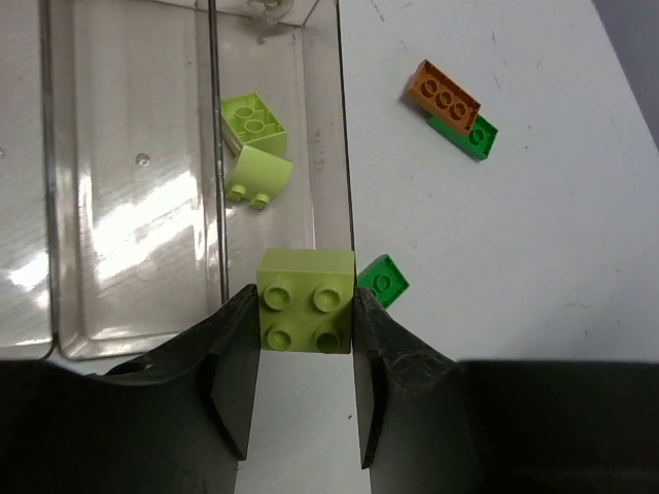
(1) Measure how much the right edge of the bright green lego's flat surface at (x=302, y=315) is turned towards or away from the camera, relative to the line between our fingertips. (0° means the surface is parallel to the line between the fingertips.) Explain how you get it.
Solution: Normal (right, down, forward): (-0.03, 0.35, -0.94)
Line between the fingertips: (1.00, 0.00, 0.01)
Result: Towards the camera by 2 degrees
